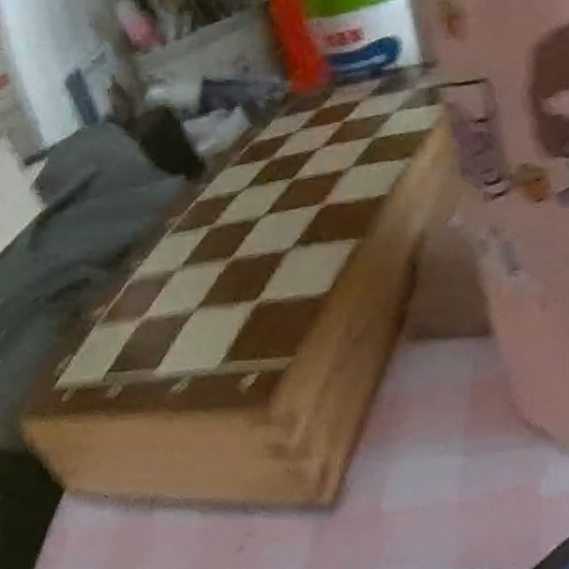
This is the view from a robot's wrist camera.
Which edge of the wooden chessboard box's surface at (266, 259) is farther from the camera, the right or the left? The left edge.
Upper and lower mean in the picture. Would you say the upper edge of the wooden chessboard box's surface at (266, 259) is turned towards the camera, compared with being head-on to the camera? No.
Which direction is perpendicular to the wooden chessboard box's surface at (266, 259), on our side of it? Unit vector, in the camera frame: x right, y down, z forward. x=-0.39, y=-0.79, z=-0.47
